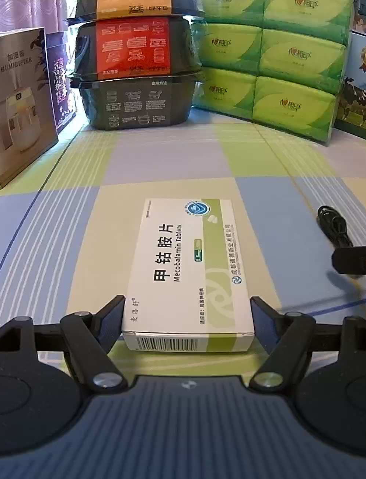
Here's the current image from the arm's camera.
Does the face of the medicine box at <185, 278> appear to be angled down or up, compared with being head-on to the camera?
up
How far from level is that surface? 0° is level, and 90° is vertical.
1 deg
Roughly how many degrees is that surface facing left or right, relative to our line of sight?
right by 2 deg
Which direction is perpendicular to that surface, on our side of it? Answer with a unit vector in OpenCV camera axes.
x=0.02, y=-0.71, z=-0.70
